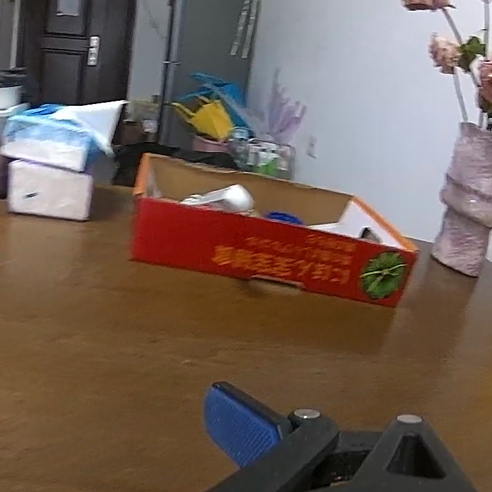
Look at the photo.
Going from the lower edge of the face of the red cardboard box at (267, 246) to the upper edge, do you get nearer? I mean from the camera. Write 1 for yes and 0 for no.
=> 1
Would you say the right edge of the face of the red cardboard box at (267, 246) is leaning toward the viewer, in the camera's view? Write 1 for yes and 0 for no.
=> 0
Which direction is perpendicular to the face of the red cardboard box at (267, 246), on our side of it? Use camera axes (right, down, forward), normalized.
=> (0.14, 0.41, -0.90)
